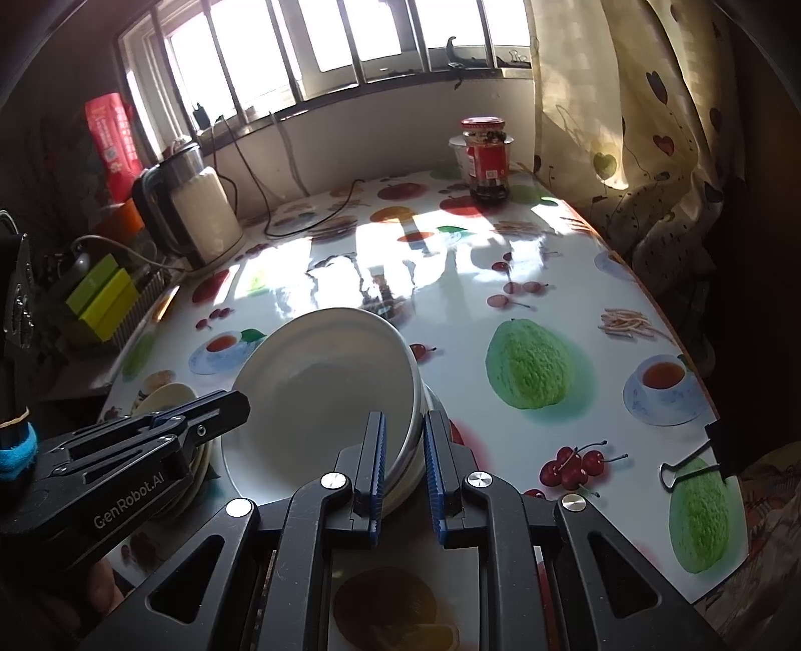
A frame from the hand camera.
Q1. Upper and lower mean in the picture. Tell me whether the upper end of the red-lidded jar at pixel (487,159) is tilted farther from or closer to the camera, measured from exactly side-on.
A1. Closer

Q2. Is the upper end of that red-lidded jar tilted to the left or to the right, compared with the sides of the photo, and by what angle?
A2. Left by 6°

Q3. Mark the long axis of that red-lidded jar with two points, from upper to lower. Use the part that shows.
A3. (482,116) and (491,202)

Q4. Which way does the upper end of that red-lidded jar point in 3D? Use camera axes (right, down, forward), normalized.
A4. x=-0.20, y=-0.70, z=-0.69

